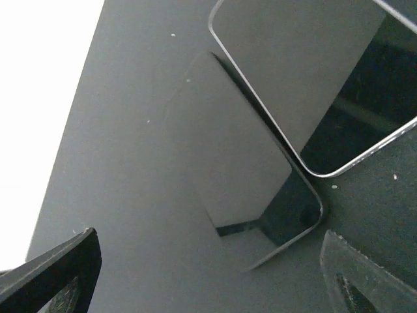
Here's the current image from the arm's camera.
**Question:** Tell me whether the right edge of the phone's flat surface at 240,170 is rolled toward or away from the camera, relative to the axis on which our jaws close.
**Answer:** Toward.

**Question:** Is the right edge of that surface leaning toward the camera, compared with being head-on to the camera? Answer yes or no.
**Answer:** Yes.

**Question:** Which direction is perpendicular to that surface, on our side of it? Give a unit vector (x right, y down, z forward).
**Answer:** [-0.72, -0.10, -0.69]

